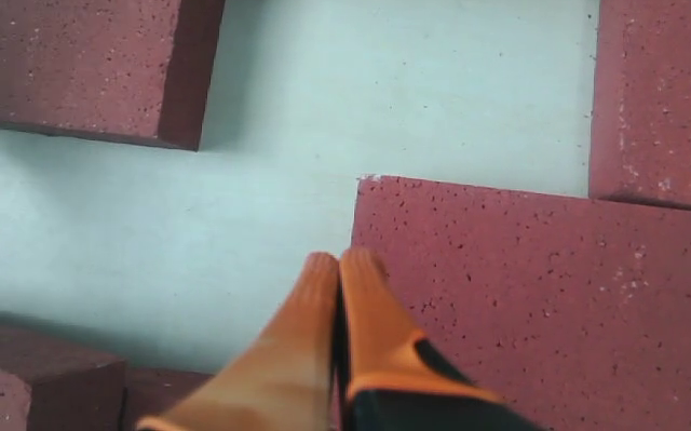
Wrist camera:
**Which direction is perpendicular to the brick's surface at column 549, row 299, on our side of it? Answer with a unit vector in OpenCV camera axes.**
x=-0.21, y=-0.04, z=-0.98

